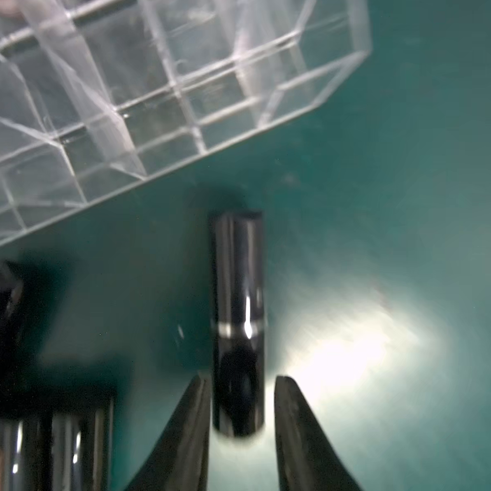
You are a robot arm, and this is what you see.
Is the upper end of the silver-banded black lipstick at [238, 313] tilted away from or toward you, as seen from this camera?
toward
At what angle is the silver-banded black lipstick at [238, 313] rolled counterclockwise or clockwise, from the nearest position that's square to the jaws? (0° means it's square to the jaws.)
0 deg
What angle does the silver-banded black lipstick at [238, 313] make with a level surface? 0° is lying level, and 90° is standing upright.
1 deg
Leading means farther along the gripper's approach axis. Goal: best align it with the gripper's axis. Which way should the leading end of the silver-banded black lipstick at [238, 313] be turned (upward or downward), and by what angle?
turn it 67 deg down
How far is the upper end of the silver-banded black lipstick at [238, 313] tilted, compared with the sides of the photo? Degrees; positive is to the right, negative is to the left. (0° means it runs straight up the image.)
-1
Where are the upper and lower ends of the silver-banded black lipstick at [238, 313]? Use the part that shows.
[237, 211] and [240, 436]
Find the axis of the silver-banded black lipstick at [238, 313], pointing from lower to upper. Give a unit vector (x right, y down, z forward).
[-0.01, -0.99, -0.10]
